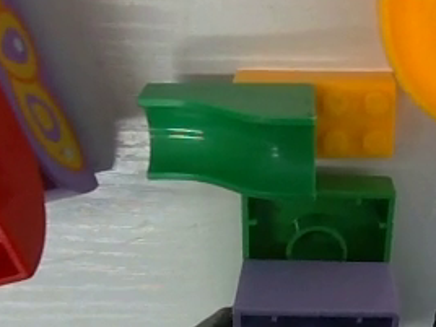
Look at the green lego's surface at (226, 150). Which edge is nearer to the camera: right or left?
the right edge
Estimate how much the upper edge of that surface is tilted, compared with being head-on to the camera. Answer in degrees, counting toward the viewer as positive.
15
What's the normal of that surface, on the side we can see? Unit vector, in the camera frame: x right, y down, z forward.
[-0.38, 0.27, -0.89]
